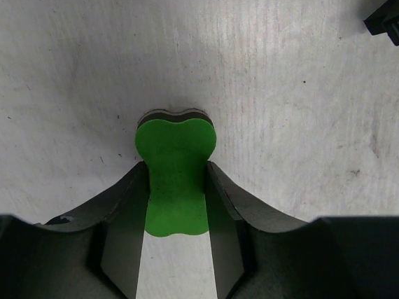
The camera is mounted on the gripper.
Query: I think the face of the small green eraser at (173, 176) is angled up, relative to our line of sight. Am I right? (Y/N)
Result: N
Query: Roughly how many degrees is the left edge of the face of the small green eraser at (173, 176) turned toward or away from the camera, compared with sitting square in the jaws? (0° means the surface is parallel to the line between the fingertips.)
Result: toward the camera by 1°
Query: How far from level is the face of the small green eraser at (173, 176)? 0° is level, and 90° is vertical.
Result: 2°
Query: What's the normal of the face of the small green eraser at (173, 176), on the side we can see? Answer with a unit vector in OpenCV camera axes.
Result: [0.09, 0.45, -0.89]
